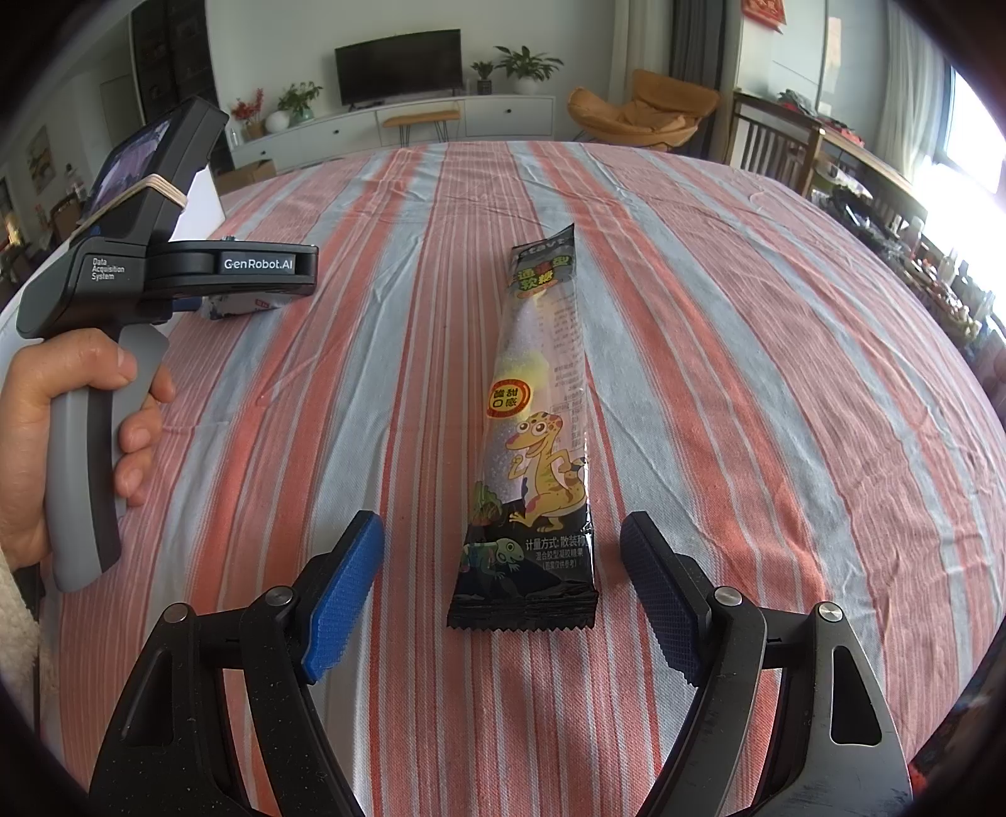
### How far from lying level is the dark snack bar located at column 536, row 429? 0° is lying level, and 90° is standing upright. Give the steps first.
Ends: upper column 540, row 223; lower column 524, row 633
Axis, lower to upper (right, down, forward): [0.08, -0.77, 0.63]
Up: [0.00, -0.63, -0.78]
Result: 0 degrees.

